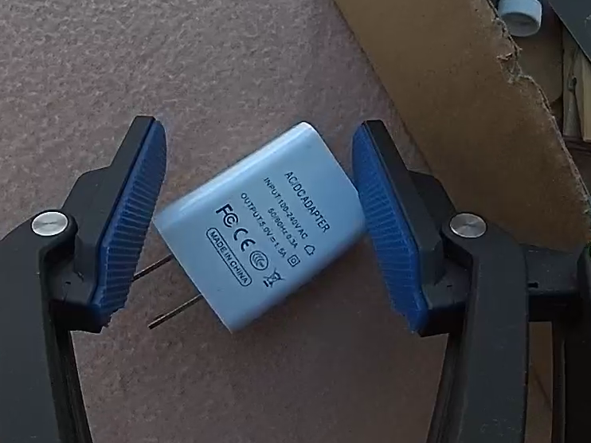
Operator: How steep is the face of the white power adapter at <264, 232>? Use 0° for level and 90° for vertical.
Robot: 4 degrees
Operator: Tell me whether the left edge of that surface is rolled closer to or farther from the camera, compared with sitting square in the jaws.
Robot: closer
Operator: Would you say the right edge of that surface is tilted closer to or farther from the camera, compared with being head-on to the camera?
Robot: farther
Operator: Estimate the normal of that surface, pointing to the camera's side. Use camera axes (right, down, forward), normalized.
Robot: x=0.26, y=0.04, z=-0.97
